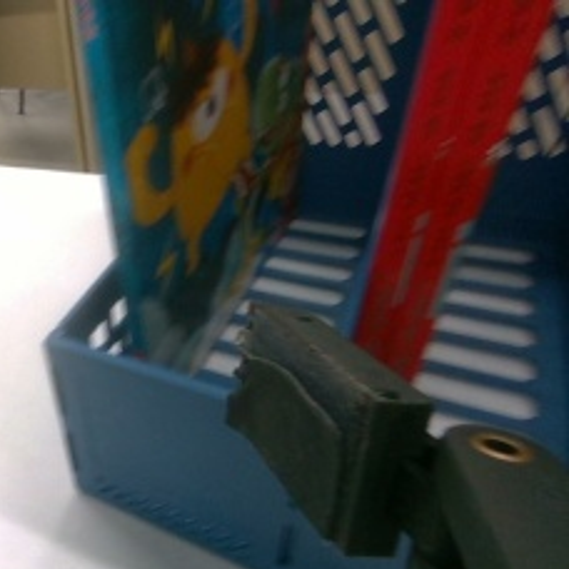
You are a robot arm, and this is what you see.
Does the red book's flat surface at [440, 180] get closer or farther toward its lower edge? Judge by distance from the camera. farther
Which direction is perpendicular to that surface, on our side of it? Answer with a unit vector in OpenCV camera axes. (-0.32, 0.55, -0.77)
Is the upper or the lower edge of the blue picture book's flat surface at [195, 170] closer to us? upper
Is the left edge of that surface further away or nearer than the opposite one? nearer
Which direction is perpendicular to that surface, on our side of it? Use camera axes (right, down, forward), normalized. (0.96, 0.21, -0.20)
